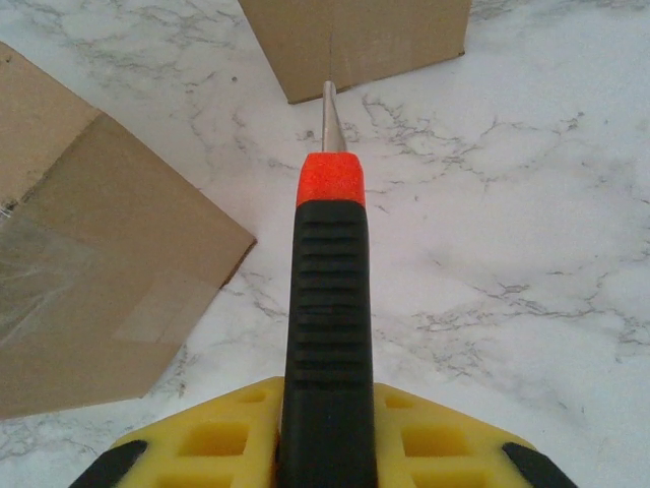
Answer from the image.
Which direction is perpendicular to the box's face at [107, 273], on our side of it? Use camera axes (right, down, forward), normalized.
(0.84, 0.48, -0.27)
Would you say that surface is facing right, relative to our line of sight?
yes
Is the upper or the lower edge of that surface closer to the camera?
the upper edge
